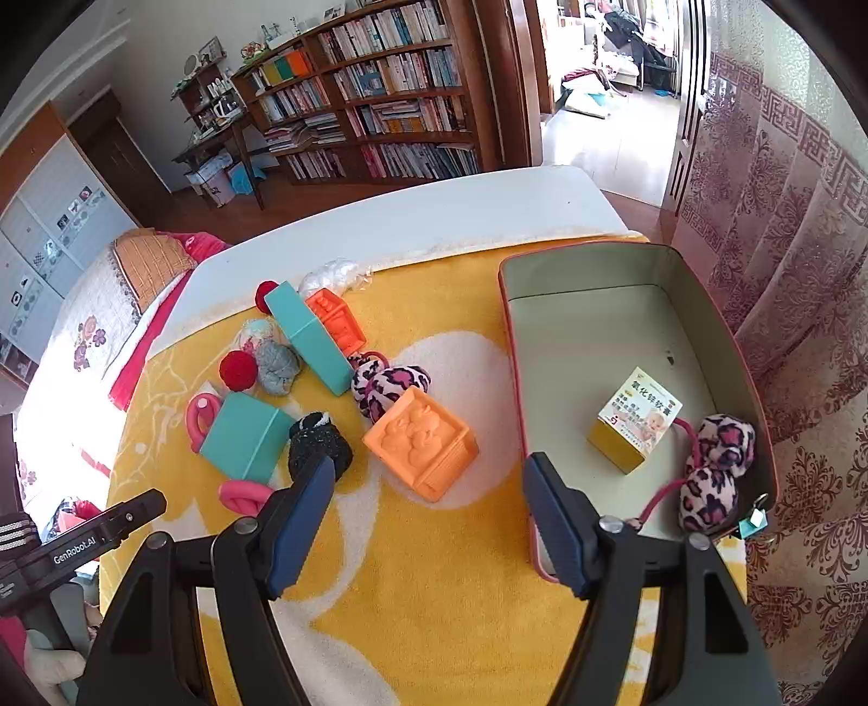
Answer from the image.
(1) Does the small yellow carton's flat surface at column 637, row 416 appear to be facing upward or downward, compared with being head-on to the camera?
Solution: Up.
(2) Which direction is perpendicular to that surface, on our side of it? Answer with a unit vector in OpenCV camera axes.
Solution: [-0.25, -0.54, -0.80]
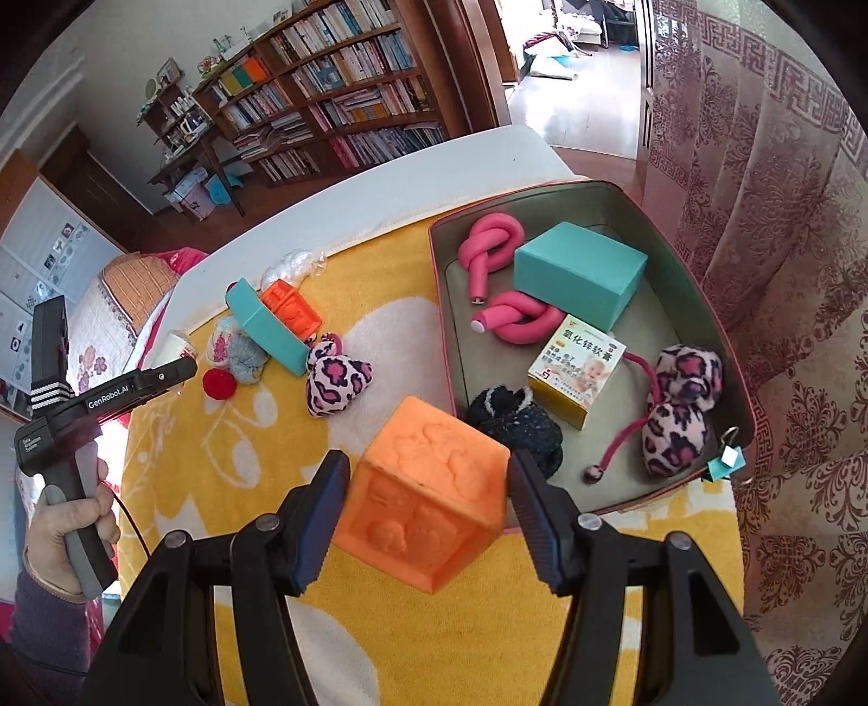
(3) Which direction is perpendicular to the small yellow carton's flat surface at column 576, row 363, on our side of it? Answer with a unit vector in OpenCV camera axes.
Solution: [-0.33, -0.45, -0.83]
